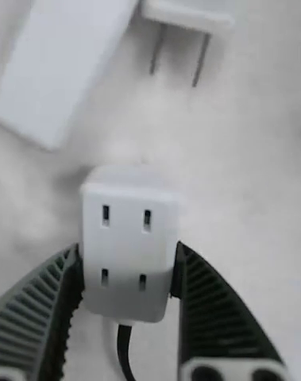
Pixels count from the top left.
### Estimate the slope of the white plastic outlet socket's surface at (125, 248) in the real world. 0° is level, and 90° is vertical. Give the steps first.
Normal (right, down, forward): [-0.13, 0.37, -0.92]
Up: [0.12, 0.46, -0.88]
Result: 15°

